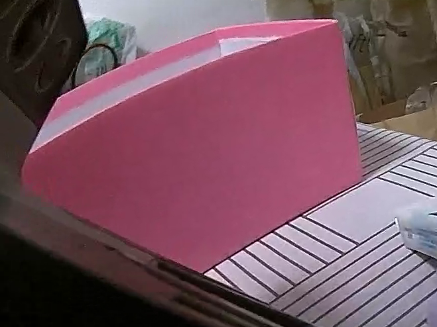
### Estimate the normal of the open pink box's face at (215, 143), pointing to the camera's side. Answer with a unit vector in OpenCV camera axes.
[0.39, 0.20, -0.90]

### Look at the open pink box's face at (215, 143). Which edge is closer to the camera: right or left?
the left edge

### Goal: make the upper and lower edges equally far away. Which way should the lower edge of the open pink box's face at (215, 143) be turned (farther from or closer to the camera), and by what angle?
turn it closer to the camera by 10°

